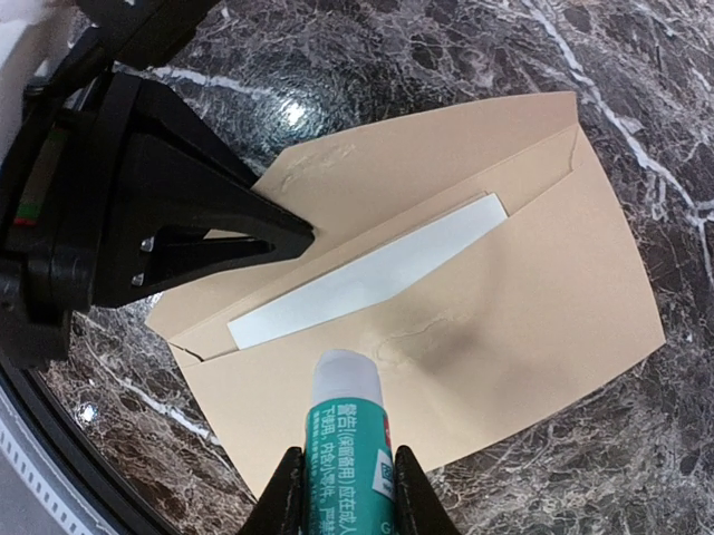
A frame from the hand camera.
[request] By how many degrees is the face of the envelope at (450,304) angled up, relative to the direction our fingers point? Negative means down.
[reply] 22
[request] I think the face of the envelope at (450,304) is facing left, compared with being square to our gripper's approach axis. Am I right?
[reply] Yep
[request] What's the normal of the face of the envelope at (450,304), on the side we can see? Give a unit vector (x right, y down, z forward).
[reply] [-0.12, 0.06, -0.99]
